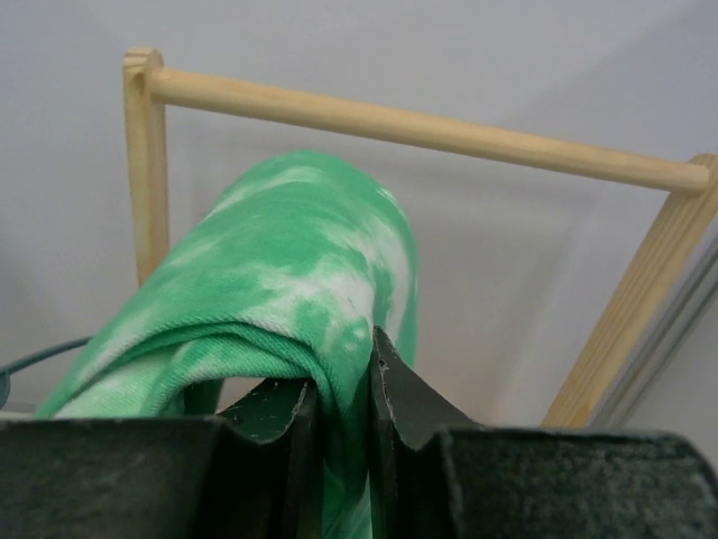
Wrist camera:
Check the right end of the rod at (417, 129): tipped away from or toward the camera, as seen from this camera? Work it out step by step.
Ends: right (708, 183); left (148, 82)
Axis, left to right (right, down, forward): x=0.98, y=0.13, z=0.14
Result: away
